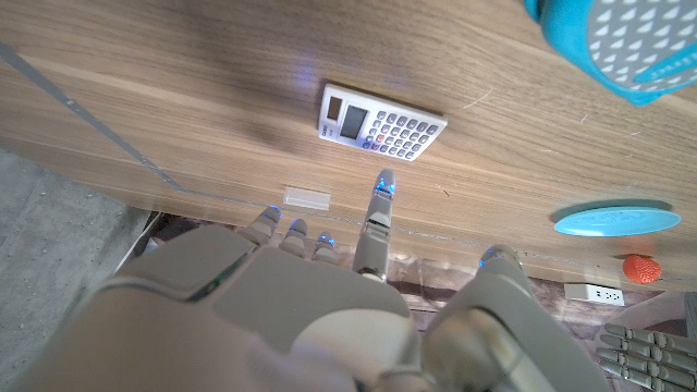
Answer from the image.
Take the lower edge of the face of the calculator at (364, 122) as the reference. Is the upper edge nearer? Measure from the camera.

Yes

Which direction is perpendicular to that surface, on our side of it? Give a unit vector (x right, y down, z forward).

x=-0.13, y=0.91, z=-0.39

